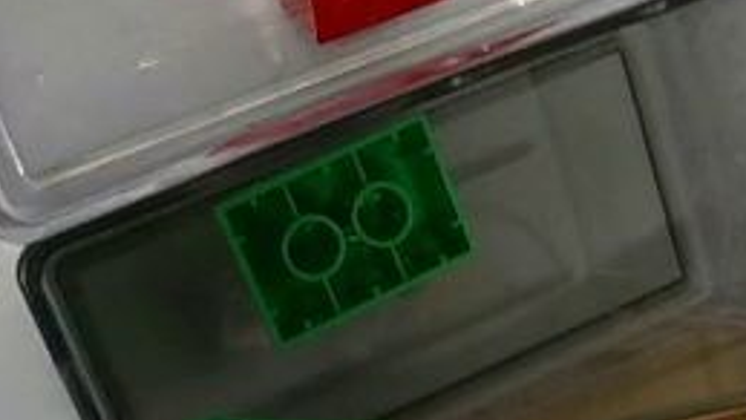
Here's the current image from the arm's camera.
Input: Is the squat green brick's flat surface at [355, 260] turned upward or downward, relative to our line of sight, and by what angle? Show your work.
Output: Normal (right, down, forward): (0.36, 0.03, -0.93)
Result: 4 degrees downward
